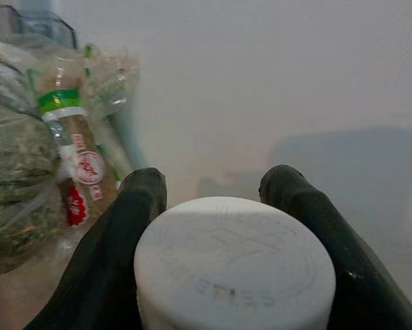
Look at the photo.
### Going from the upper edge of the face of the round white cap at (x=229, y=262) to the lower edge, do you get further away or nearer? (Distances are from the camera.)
nearer

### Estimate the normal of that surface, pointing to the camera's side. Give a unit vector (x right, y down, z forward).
[0.03, -0.75, -0.66]

